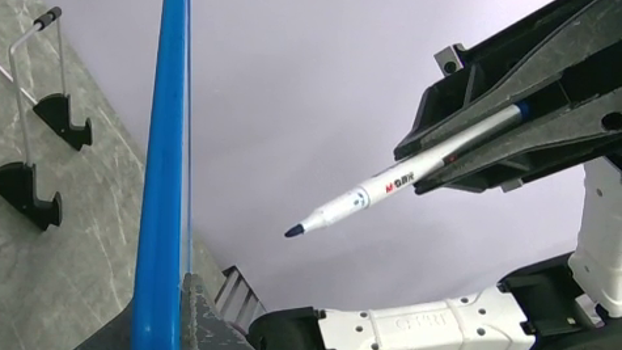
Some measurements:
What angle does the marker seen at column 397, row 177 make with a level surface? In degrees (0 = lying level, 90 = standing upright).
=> 53°
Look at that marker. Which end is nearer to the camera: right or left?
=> Left
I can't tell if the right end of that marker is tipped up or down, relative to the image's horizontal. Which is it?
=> Up
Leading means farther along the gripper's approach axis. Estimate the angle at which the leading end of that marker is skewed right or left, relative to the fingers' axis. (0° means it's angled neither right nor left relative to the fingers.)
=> Right by 59°
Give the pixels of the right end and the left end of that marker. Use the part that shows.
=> column 526, row 106 and column 286, row 237
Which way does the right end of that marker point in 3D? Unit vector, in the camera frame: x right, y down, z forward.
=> x=0.79, y=-0.40, z=0.47
